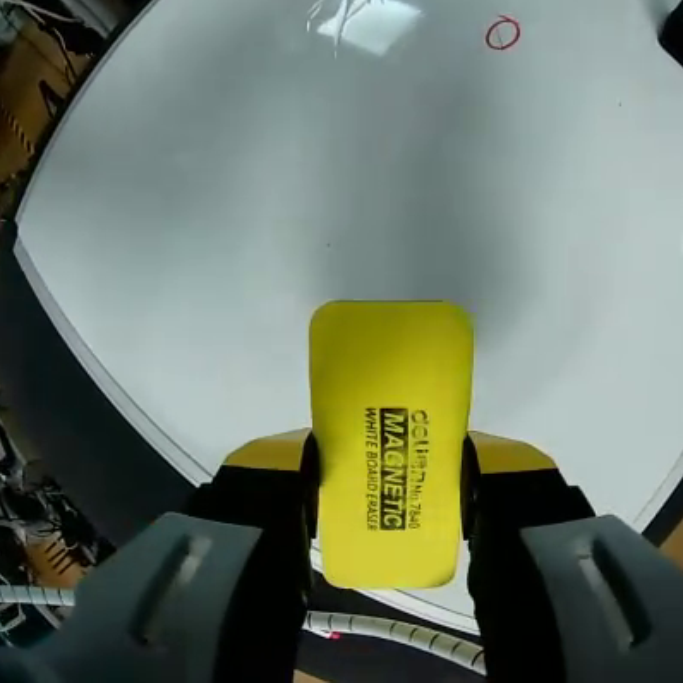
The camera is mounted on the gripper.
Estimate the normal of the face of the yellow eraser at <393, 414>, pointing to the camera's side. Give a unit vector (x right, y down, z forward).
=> (-0.13, -0.02, -0.99)
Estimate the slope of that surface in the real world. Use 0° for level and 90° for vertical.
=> 8°
